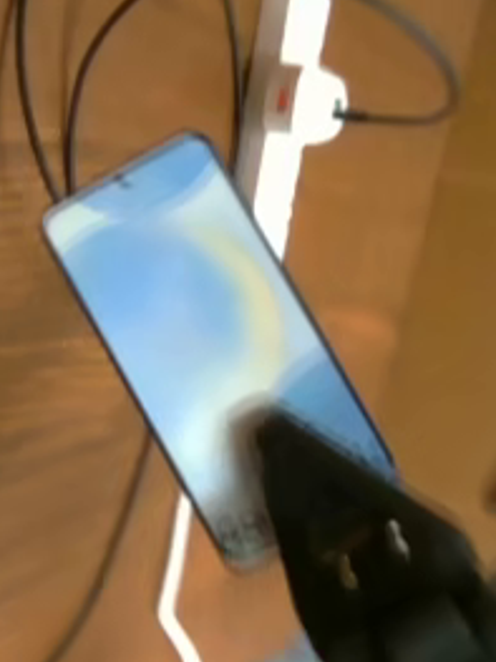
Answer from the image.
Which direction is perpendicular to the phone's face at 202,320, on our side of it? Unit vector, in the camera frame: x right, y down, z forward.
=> [0.09, -0.10, -0.99]
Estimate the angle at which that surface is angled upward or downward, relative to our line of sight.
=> Up by 6 deg
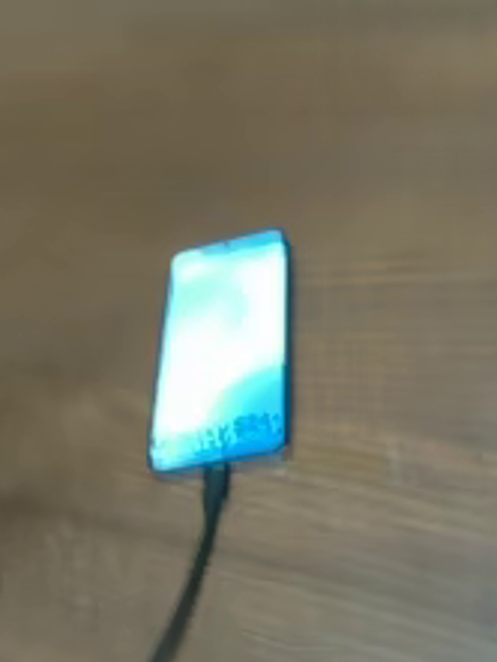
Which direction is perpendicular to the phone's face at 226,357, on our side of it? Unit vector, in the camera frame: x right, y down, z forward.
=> [-0.33, -0.65, -0.68]
